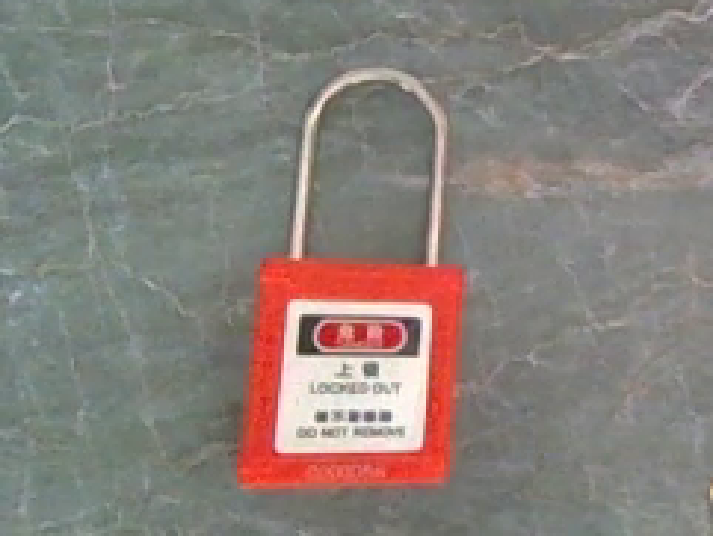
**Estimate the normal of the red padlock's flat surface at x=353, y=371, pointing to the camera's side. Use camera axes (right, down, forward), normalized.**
x=0.02, y=-0.05, z=-1.00

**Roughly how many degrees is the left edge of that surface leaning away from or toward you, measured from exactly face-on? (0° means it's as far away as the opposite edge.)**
Toward me by 1 degree

